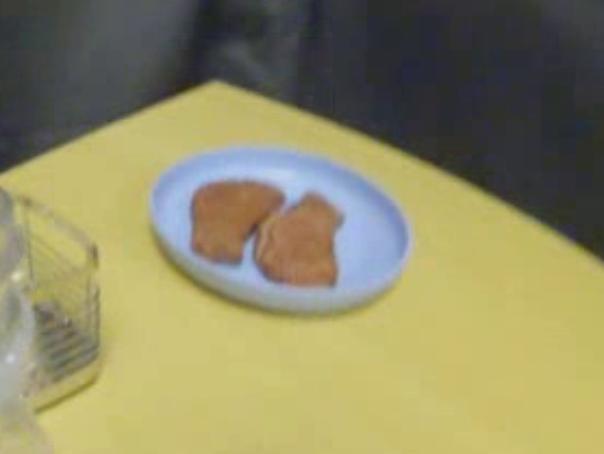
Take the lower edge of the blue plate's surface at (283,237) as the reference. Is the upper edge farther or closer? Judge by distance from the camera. farther
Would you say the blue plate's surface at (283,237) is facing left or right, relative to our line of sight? right
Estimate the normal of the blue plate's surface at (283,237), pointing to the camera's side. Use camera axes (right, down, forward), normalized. (0.18, -0.82, -0.54)
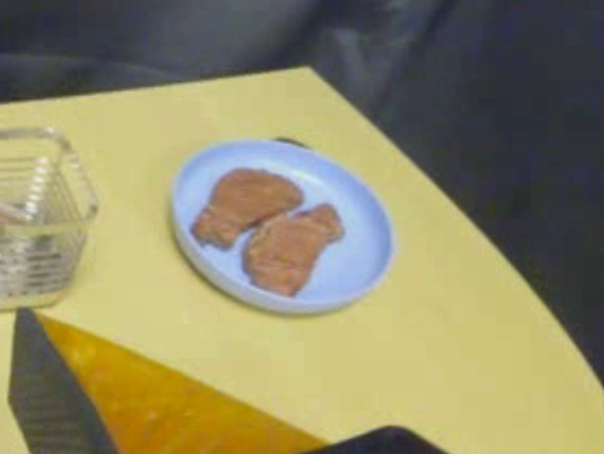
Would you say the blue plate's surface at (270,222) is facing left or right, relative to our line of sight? right
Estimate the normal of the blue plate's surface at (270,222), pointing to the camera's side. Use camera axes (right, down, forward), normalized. (0.42, -0.63, -0.65)
